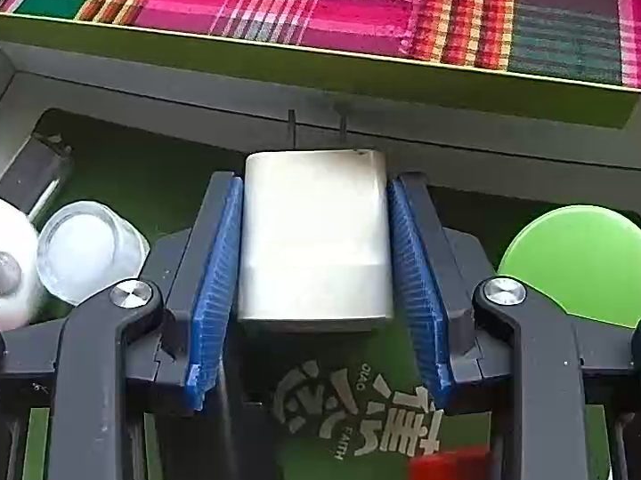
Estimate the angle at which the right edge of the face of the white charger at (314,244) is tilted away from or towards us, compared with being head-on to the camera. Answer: 7 degrees towards us
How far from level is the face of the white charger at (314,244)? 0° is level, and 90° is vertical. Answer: 3 degrees
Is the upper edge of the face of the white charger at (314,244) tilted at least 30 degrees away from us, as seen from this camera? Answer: No
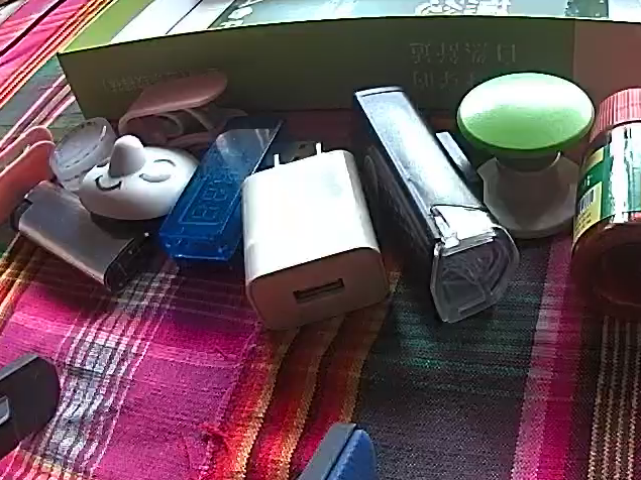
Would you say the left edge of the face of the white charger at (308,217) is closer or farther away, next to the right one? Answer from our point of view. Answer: Farther away
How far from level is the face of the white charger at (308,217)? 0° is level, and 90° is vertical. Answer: 2 degrees
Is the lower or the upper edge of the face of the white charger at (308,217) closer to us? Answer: The lower edge
